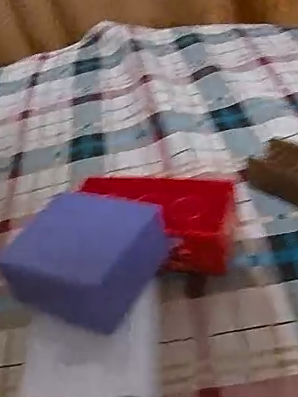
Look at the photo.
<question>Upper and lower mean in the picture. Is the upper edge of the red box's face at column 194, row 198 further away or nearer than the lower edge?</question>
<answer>further away</answer>
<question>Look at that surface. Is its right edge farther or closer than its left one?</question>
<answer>closer</answer>
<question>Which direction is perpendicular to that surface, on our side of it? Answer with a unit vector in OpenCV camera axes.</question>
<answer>x=-0.24, y=-0.73, z=-0.65</answer>
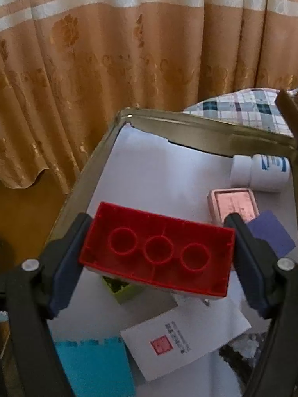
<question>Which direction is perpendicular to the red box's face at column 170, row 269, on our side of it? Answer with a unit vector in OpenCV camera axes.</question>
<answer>x=-0.06, y=-0.39, z=-0.92</answer>
